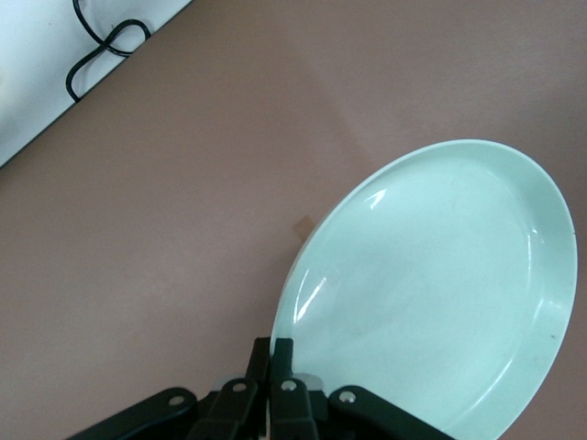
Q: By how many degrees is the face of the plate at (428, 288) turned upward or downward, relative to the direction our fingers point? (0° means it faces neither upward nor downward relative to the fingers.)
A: down by 10 degrees
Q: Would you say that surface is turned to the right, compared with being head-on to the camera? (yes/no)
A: yes
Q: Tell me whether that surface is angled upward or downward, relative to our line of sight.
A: down
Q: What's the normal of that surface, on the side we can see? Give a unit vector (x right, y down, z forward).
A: x=0.29, y=0.23, z=-0.93
